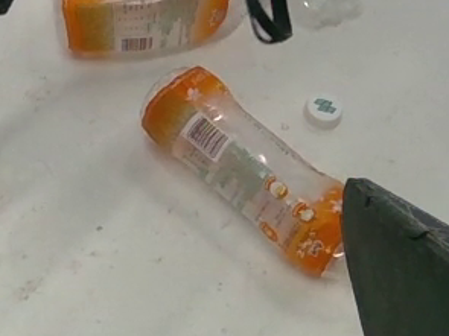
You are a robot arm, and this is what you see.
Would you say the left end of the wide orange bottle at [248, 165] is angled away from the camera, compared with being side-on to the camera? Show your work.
Ends: left [157, 83]; right [343, 251]
Axis, right to left (right, down, forward): x=-0.70, y=-0.64, z=0.31
Result: Yes.
